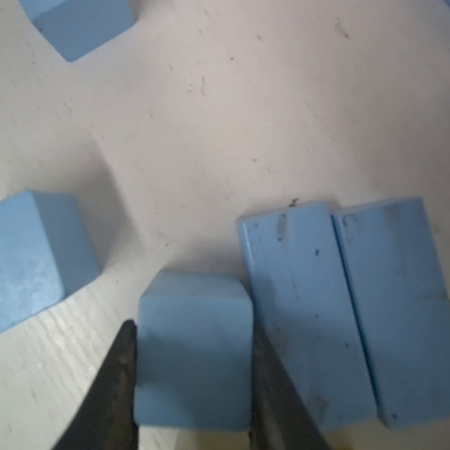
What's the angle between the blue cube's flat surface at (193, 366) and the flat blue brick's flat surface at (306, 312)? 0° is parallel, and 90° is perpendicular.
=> 8 degrees
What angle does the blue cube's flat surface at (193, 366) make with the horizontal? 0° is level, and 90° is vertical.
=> 7 degrees
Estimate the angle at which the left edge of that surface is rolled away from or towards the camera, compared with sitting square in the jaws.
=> away from the camera by 2 degrees
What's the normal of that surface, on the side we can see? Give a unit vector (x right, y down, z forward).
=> [0.05, -0.05, -1.00]
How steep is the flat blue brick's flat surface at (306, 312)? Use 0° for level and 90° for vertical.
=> 1 degree
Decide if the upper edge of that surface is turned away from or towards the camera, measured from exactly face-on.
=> towards the camera
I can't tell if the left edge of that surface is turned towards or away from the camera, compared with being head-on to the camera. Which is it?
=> towards the camera
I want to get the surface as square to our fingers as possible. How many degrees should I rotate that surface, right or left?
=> turn it left by 2 degrees
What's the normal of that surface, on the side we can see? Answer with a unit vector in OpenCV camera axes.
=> [0.11, 0.07, -0.99]
